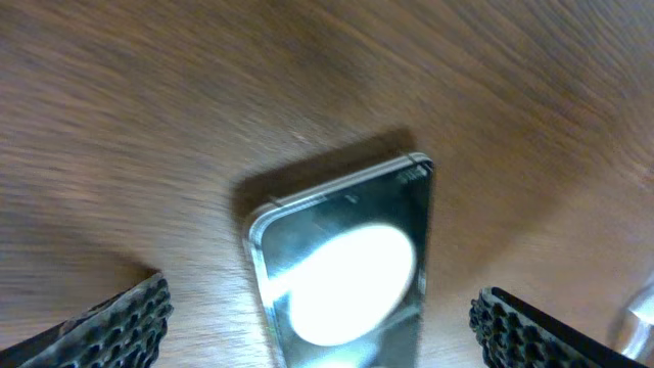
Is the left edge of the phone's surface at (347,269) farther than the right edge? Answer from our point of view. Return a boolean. False
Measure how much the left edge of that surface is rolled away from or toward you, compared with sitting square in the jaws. Toward me by 28°
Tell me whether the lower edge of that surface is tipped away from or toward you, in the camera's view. Away from me
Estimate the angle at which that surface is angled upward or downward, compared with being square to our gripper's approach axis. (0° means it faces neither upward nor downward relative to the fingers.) 0°
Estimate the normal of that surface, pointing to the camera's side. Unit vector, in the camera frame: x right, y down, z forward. [0.46, 0.40, -0.80]
